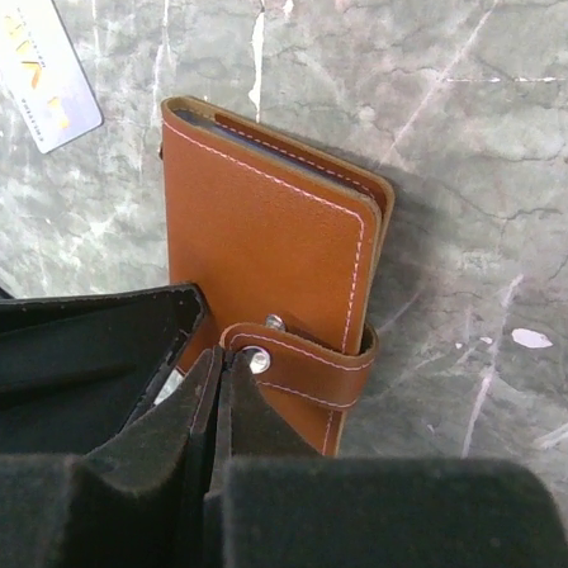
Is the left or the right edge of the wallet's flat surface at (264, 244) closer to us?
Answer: right
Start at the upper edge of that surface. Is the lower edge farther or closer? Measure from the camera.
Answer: farther
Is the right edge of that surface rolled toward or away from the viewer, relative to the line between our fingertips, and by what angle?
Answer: 41 degrees toward
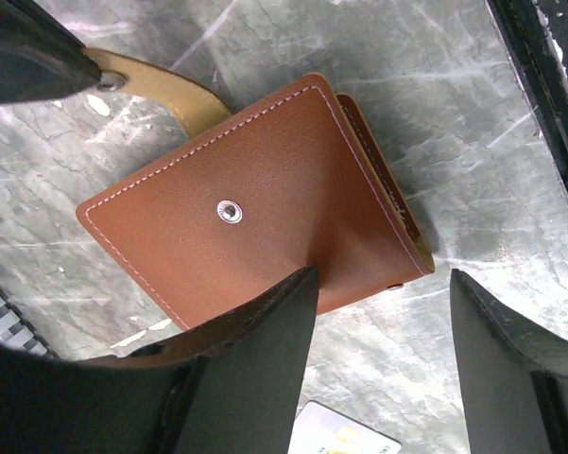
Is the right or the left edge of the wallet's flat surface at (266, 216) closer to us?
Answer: right
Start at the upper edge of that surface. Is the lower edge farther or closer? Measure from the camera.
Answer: farther
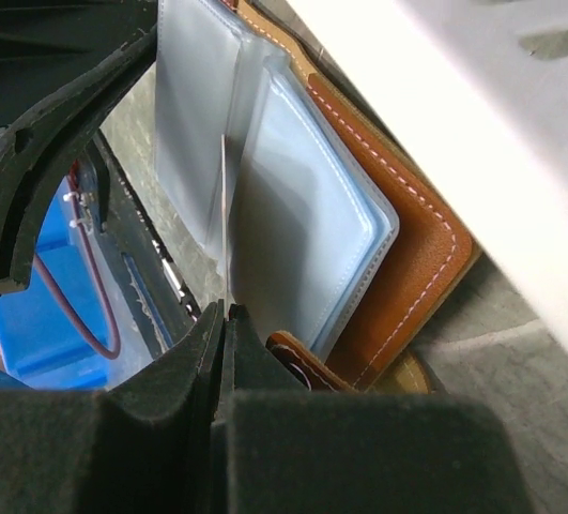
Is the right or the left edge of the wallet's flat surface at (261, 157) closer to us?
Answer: right
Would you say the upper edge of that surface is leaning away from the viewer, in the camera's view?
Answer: no
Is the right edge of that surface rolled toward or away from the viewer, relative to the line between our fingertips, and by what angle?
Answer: 57 degrees toward
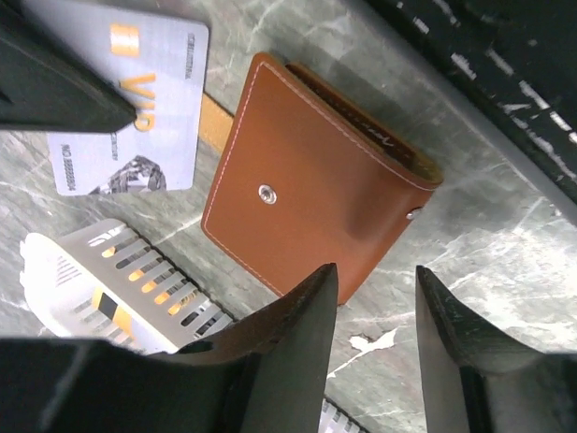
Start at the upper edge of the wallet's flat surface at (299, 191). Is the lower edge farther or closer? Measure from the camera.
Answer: farther
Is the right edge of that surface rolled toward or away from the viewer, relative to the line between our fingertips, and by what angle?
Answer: 23 degrees toward
